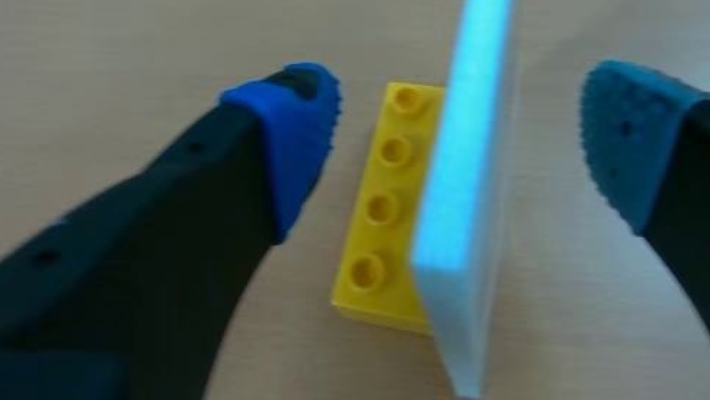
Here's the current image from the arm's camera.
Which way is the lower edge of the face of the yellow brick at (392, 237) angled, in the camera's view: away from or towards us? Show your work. Normal (right, down, forward): (-0.17, -0.35, -0.92)
Result: towards us
